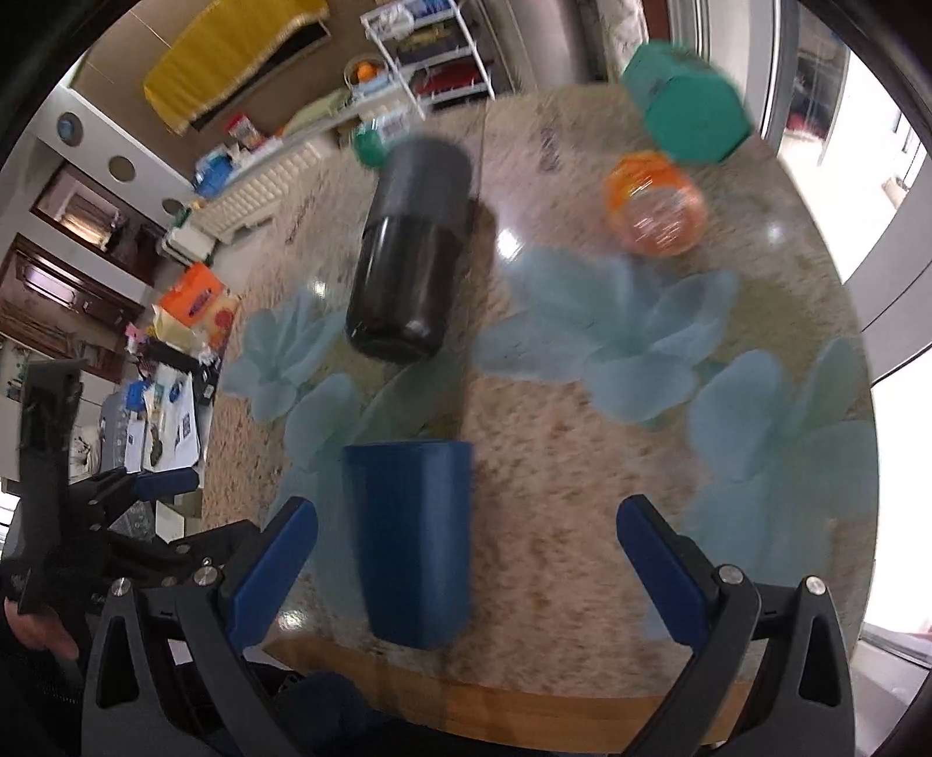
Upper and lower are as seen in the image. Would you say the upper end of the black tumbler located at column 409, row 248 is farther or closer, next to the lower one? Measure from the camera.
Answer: farther
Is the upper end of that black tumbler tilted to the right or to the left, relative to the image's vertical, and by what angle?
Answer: right by 11 degrees
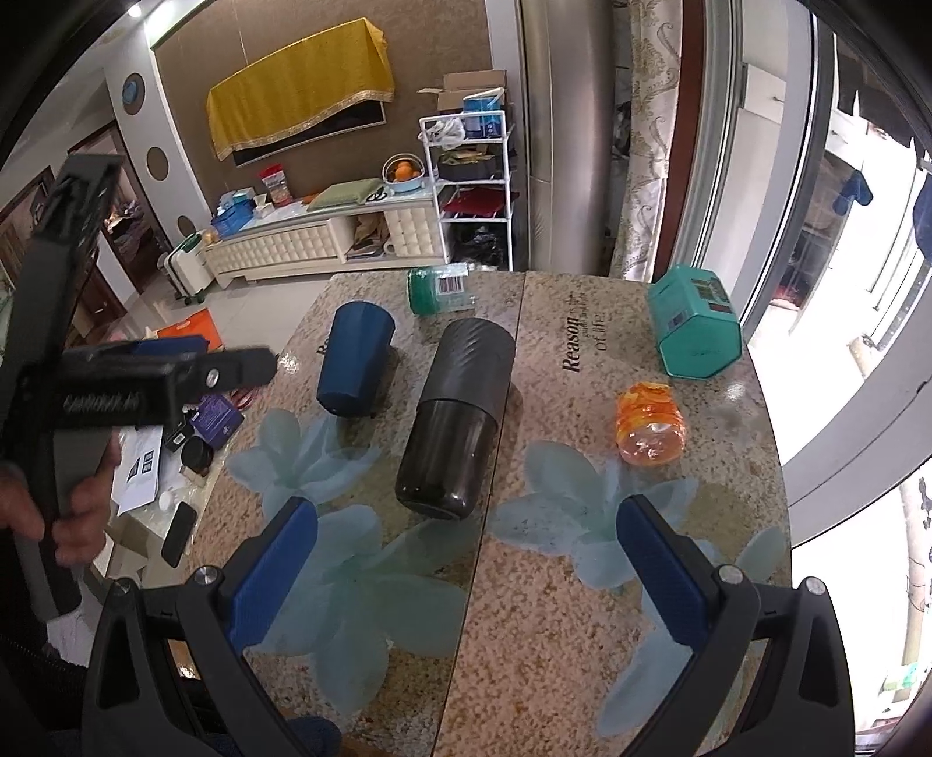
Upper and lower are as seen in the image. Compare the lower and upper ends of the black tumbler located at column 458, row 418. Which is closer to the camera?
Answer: lower
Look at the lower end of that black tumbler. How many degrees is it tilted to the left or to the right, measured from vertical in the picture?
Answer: left by 17 degrees
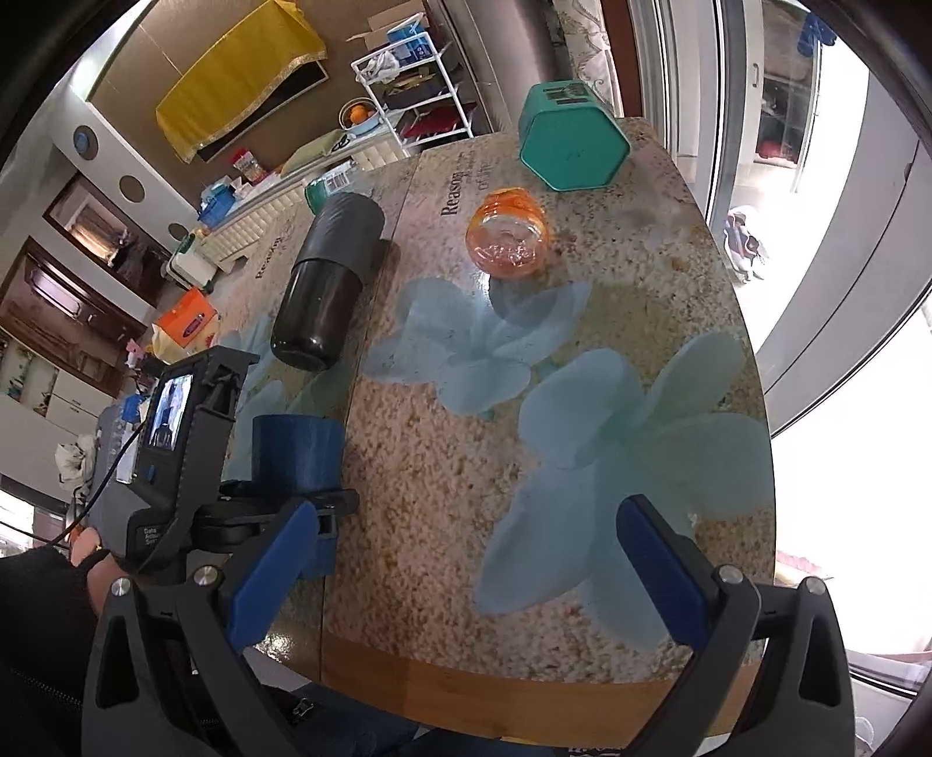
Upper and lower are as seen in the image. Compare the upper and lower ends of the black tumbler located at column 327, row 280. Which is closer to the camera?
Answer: lower
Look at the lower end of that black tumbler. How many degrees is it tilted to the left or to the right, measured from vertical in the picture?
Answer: left by 18 degrees
